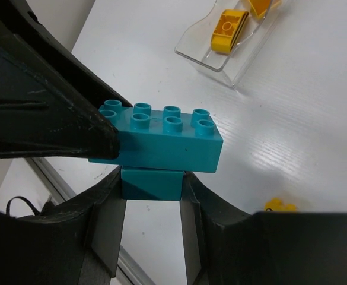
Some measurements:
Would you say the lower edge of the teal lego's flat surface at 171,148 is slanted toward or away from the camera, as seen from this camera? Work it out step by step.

Normal (right, down, forward): (0.05, 0.45, -0.89)
Result: Away.

